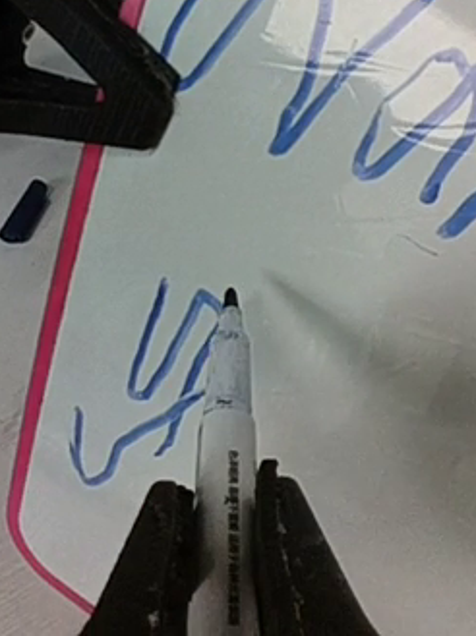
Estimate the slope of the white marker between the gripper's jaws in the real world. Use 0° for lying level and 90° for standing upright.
26°
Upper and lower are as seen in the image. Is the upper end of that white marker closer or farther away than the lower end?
farther away
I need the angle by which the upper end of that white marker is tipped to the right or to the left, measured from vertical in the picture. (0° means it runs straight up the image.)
0°
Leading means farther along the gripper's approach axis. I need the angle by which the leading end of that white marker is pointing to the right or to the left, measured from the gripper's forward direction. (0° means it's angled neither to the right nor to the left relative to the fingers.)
1° to the right
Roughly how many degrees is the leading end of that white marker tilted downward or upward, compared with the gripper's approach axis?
4° downward
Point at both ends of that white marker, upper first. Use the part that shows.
<227, 288> and <225, 635>
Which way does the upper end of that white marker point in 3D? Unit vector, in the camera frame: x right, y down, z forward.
x=-0.01, y=-0.57, z=0.82
